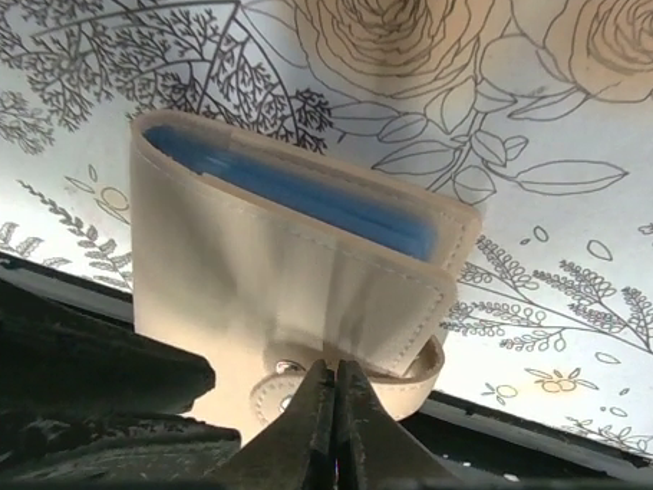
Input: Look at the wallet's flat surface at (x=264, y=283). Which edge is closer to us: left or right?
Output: right
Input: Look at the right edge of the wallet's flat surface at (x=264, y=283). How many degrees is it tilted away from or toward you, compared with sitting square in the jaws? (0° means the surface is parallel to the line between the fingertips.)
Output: 19° toward
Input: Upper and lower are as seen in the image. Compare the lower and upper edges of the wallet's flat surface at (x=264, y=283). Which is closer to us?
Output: upper
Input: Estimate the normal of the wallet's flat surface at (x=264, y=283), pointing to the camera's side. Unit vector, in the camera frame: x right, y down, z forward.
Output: [-0.34, 0.56, -0.75]
